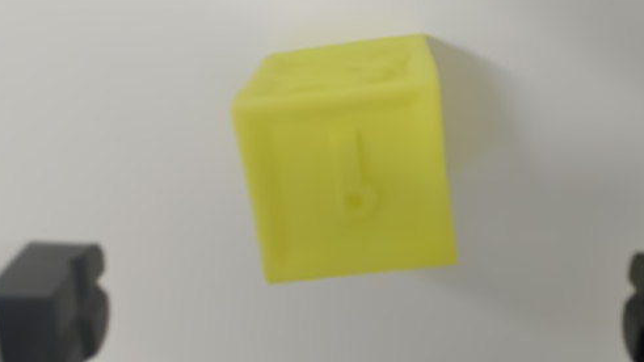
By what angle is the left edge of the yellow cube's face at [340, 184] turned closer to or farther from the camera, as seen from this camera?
3 degrees farther from the camera
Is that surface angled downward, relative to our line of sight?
yes
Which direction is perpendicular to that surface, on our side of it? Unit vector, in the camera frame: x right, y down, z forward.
x=-0.08, y=0.37, z=-0.92
